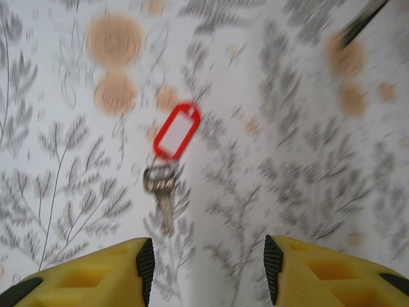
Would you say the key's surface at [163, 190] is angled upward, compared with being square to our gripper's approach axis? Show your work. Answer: Normal (right, down, forward): [0.18, -0.06, -0.98]
Fingers: [0.00, -0.42, 0.91]
Result: yep
